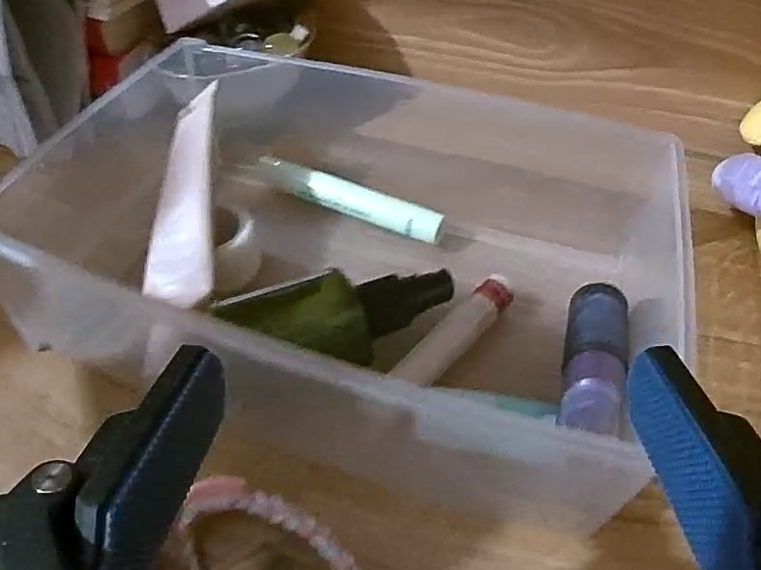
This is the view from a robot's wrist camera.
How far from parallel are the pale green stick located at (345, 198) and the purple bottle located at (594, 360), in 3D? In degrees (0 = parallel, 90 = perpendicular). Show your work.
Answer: Ends: right (443, 234); left (247, 161)
Axis, left to right (right, down, forward): [0.87, 0.36, -0.32]
Other ends: upper (598, 283); lower (587, 436)
Other axis, lower to upper: [0.30, -0.68, 0.67]
Result: 79 deg
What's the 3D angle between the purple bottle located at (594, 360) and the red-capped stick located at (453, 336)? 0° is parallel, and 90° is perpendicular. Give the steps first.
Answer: Ends: lower (587, 436); upper (598, 283)
Axis, upper to lower (right, down, forward): [-0.30, 0.68, -0.67]
Other ends: right (506, 284); left (400, 387)
Other axis, left to right: [0.69, -0.57, 0.44]
Result: 27 deg
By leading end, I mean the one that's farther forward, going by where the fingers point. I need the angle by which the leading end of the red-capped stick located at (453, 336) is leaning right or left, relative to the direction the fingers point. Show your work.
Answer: Ends: right (506, 284); left (400, 387)
Axis, left to right (right, down, forward): [0.69, -0.57, 0.44]
Fingers: [0.06, -0.39, 0.92]
Result: right by 44 deg
